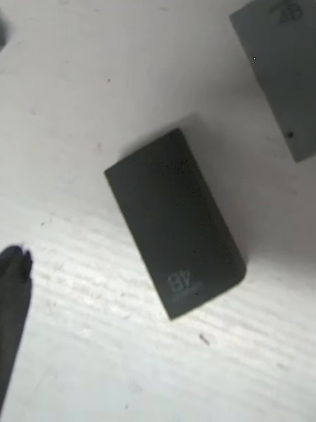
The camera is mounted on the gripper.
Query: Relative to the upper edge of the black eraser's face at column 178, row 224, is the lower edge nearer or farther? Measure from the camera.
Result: Farther.
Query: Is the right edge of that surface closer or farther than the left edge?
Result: Closer.
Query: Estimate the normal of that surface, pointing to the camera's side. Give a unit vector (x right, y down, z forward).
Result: x=-0.26, y=0.25, z=-0.93
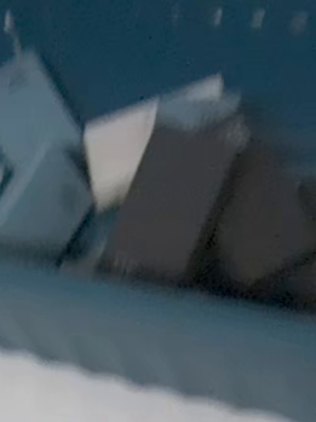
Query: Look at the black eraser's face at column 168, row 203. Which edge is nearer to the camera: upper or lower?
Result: The lower edge.
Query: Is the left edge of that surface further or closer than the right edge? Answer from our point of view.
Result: Further.
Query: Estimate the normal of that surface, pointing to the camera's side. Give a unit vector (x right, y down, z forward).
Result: x=-0.17, y=-0.61, z=-0.77
